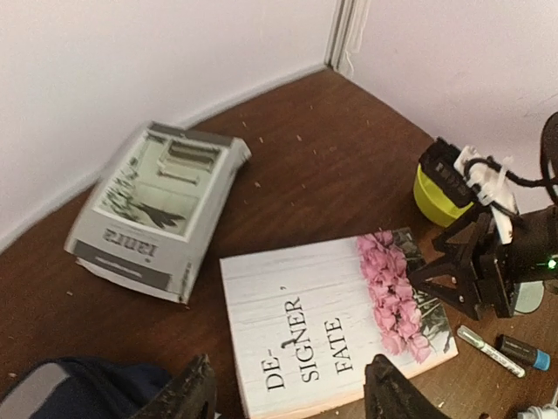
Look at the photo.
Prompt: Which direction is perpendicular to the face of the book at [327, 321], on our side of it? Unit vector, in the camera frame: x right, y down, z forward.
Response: [0.08, -0.51, -0.86]

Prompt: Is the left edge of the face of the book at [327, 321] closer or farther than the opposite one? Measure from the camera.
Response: closer

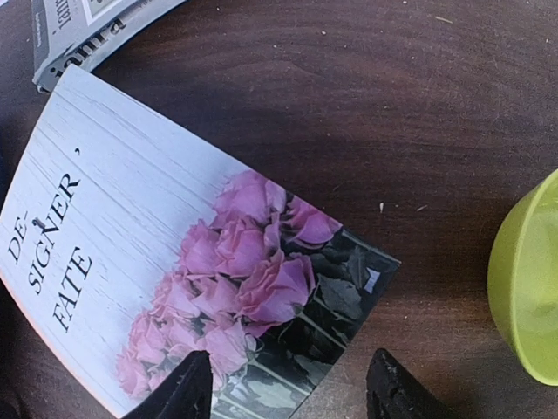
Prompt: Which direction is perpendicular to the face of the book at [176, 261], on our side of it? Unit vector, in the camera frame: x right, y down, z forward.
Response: [-0.14, -0.08, -0.99]

